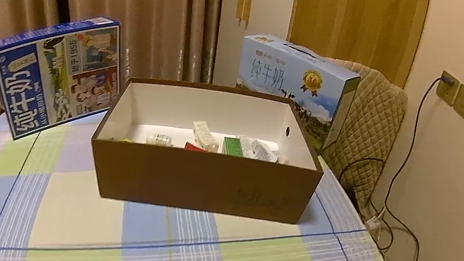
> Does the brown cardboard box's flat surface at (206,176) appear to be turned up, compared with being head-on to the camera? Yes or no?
No
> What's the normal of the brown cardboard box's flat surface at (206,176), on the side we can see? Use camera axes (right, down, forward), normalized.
[0.03, 0.53, -0.85]
